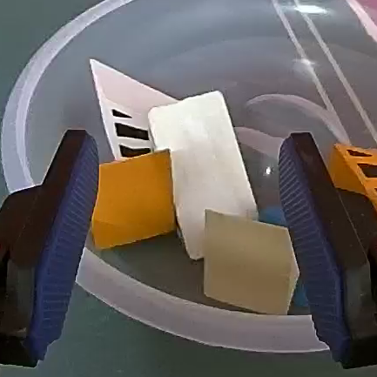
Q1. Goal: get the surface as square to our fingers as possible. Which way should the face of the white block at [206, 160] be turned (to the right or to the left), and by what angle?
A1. turn it left by 22 degrees

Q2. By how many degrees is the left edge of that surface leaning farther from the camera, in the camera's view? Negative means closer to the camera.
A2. -21

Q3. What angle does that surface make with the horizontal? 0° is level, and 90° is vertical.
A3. 45 degrees

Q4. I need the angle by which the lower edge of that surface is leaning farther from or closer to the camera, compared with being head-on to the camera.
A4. closer by 4 degrees

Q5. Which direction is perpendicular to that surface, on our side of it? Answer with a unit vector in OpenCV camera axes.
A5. (0.32, -0.01, -0.95)

